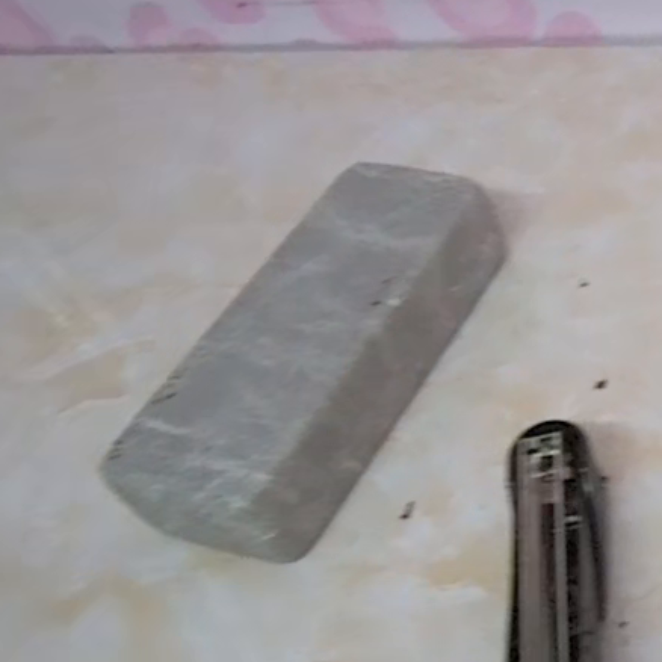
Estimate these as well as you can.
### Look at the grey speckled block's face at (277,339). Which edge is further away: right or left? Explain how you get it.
Normal (right, down, forward): x=-0.43, y=-0.69, z=-0.59
Result: The left edge

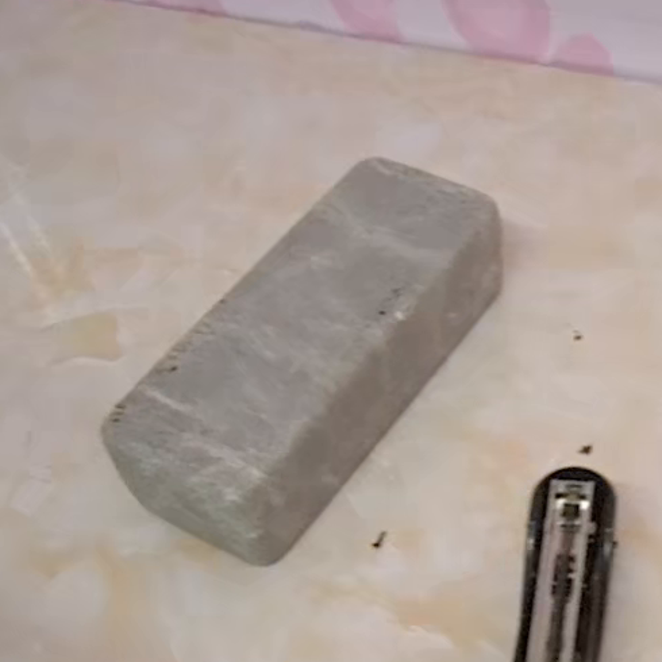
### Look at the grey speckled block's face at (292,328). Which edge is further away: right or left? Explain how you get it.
Normal (right, down, forward): x=-0.22, y=-0.77, z=-0.61
Result: The left edge

